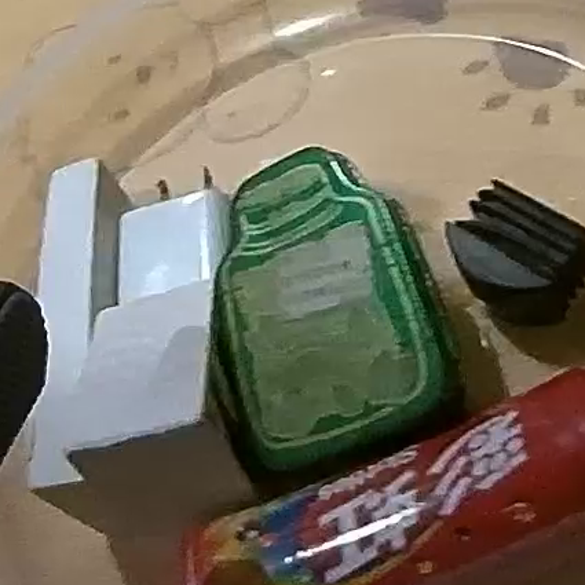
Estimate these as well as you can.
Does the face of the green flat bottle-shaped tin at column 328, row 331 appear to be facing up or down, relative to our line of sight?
up

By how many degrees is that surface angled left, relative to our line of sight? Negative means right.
26

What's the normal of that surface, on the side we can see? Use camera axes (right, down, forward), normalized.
(-0.45, -0.32, -0.83)

